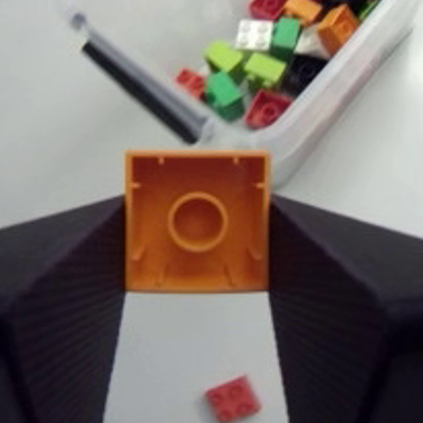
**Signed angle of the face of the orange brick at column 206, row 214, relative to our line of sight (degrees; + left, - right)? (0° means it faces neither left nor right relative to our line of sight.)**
-1

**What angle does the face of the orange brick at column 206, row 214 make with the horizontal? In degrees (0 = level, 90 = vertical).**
20 degrees.

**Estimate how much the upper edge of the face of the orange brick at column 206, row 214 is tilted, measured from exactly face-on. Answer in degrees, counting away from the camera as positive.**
-3

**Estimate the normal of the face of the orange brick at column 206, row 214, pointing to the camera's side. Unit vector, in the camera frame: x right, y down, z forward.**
(0.03, 0.04, -1.00)

